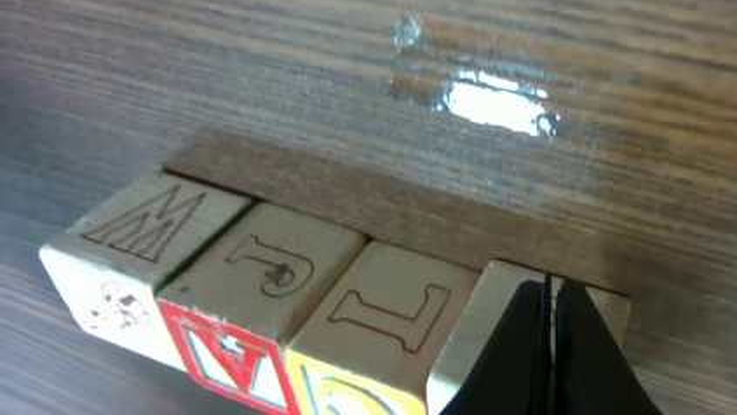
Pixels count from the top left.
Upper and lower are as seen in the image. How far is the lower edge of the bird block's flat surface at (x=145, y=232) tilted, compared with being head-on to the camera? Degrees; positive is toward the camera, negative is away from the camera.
49
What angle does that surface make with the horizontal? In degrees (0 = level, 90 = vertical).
90°
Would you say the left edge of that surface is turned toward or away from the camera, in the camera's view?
away from the camera
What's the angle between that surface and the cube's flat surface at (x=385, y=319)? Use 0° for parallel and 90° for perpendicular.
3°
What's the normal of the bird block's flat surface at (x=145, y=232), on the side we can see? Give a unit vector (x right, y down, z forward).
[-0.10, -0.73, -0.67]
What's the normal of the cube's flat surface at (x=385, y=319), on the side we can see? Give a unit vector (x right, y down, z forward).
[-0.10, -0.70, -0.71]
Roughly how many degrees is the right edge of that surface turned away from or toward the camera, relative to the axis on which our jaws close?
away from the camera by 5°
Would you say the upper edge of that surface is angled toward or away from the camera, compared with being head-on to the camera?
away from the camera
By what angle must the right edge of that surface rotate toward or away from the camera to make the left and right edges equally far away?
turn it away from the camera by 7°
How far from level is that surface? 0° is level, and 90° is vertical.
87°
